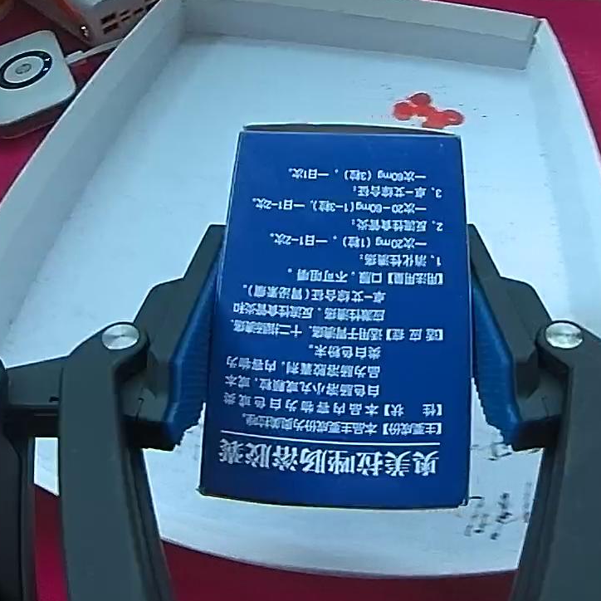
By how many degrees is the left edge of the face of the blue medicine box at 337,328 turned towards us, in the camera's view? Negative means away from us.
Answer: -2
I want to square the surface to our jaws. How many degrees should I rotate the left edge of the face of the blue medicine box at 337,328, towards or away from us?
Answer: Turn it 3° towards us
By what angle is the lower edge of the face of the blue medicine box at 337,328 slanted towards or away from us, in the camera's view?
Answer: 7° towards
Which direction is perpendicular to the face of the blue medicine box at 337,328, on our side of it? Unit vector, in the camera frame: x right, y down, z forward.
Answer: [-0.10, -0.18, -0.98]
